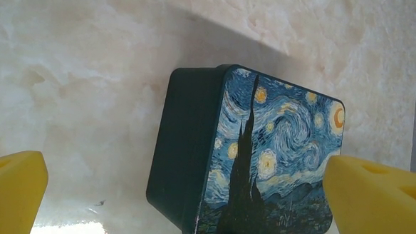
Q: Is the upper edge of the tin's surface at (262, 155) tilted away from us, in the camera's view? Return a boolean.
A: false
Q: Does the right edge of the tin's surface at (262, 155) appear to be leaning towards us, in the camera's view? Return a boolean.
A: false
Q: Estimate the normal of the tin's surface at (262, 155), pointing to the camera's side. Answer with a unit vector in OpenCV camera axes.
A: [0.62, 0.14, -0.77]
